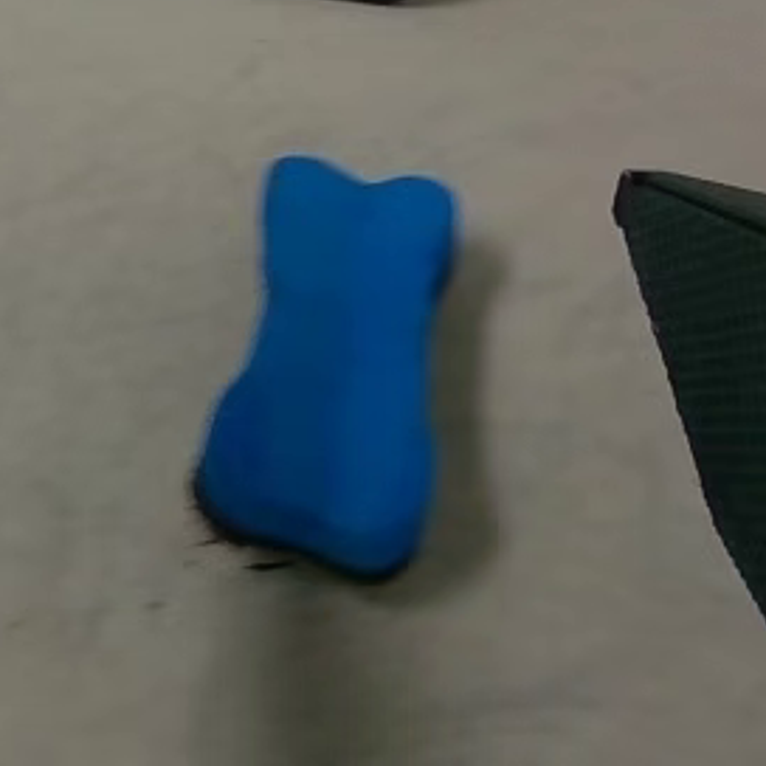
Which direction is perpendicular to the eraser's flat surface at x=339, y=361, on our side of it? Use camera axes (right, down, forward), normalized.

(0.11, -0.57, -0.81)

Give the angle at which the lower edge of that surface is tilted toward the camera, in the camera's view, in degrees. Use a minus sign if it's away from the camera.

36

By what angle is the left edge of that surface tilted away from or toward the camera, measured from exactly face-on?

6° toward

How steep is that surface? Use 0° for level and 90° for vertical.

2°

